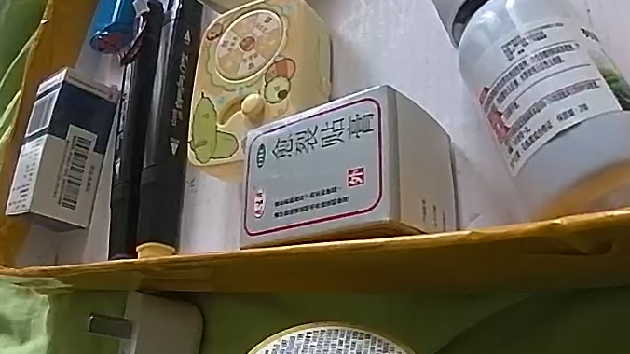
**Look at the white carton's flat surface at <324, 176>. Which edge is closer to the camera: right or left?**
The right edge.

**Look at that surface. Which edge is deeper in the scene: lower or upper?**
The upper edge.

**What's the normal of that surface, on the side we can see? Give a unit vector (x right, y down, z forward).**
(-0.59, -0.30, -0.75)

